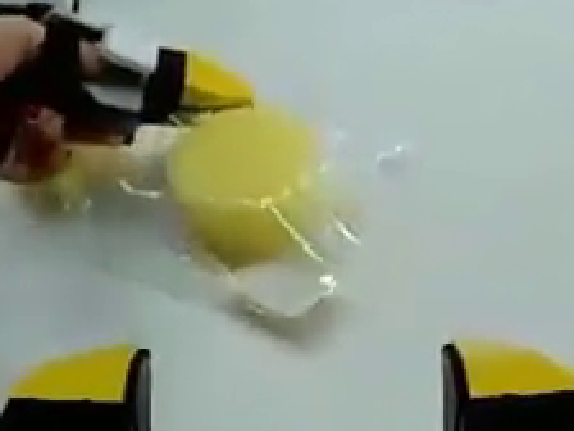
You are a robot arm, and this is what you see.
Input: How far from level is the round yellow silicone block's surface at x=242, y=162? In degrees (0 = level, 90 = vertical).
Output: 6°.
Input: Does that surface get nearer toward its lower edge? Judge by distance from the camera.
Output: Yes.
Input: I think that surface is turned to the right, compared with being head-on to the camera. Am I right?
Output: No.
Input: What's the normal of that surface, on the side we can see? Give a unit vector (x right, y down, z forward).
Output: x=-0.26, y=-0.62, z=-0.74
